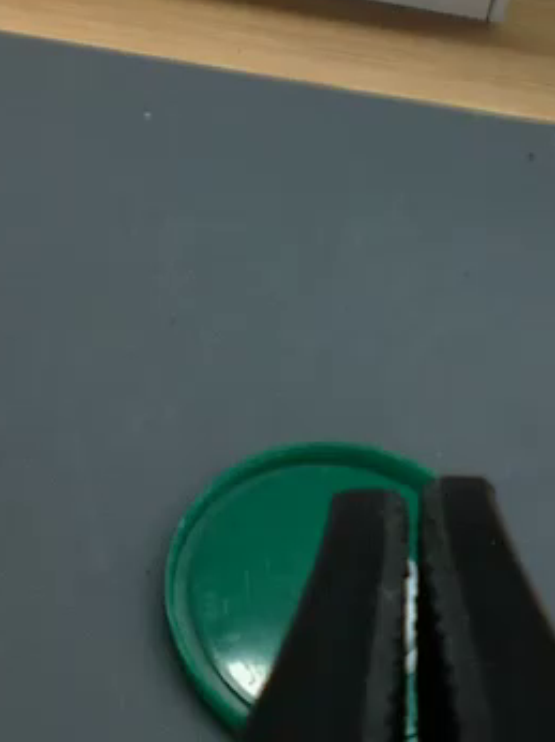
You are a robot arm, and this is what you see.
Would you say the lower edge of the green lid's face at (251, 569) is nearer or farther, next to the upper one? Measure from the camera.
nearer
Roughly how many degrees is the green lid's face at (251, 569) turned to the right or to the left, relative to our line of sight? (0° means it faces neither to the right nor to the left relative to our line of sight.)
right by 7 degrees
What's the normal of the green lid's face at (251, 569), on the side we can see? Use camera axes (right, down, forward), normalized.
[0.11, -0.67, -0.73]
